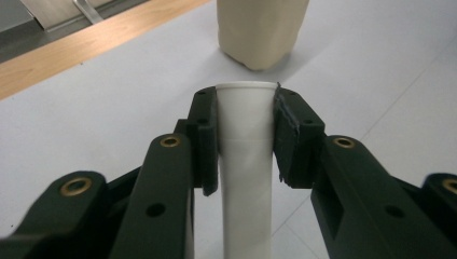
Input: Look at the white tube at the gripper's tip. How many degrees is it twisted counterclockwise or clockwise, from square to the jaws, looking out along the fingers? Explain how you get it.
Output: Ends: upper (242, 81); lower (250, 258)
Axis, lower to upper (right, down, forward): x=-0.05, y=-0.99, z=-0.13
Fingers: x=0.00, y=-0.30, z=0.95
Result: 3 degrees counterclockwise.
